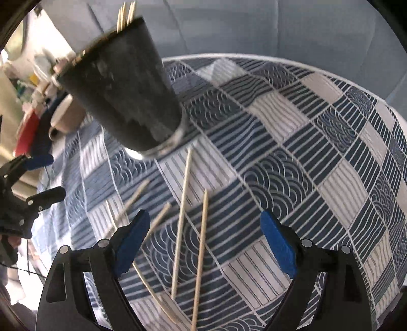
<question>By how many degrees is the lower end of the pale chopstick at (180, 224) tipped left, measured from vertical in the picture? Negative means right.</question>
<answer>7</answer>
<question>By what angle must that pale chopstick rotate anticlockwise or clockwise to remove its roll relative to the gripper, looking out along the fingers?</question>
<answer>turn it 7° anticlockwise</answer>
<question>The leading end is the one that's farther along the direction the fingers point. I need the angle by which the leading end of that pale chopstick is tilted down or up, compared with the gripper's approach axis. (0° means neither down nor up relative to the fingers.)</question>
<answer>55° up</answer>
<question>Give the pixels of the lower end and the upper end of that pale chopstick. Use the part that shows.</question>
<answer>(173, 300) and (191, 146)</answer>
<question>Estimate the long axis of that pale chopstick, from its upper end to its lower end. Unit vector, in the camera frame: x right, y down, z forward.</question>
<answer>x=-0.10, y=0.92, z=-0.37</answer>
